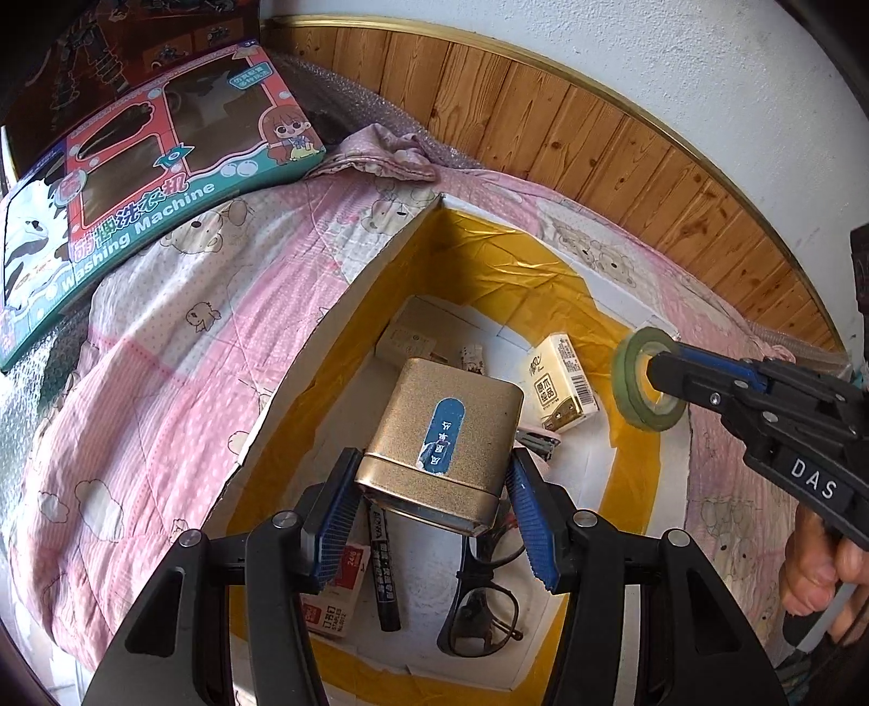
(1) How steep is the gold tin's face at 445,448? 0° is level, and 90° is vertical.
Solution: 13°
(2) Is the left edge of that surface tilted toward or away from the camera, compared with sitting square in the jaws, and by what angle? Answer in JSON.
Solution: {"direction": "none", "degrees": 0}
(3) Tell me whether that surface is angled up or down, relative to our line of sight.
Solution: up
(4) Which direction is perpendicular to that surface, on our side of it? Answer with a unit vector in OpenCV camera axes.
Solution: x=0.01, y=-0.57, z=-0.82
